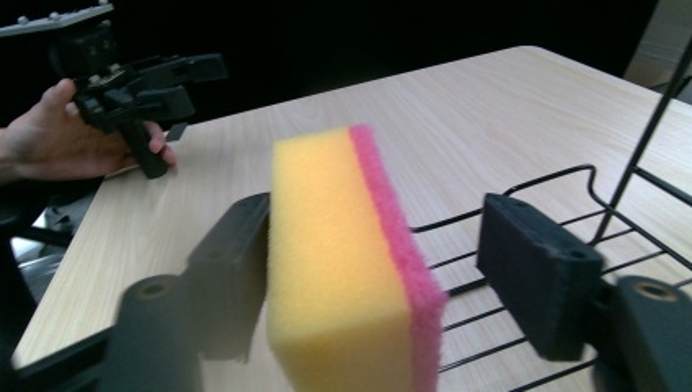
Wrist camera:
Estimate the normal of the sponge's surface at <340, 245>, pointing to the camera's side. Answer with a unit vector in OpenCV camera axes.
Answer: (-0.14, -0.77, -0.62)
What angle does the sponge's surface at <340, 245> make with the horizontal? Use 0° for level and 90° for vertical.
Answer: 1°
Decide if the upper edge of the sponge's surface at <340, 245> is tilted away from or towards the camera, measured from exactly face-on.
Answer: away
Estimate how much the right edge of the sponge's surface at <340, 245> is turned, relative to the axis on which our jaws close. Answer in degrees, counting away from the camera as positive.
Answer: -9
